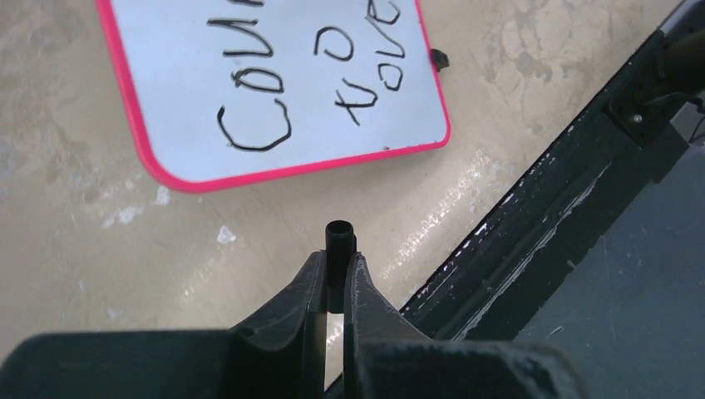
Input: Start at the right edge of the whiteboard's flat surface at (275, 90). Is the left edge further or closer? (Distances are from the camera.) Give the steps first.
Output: Normal (right, down, forward): x=0.65, y=-0.16, z=-0.74
Result: closer
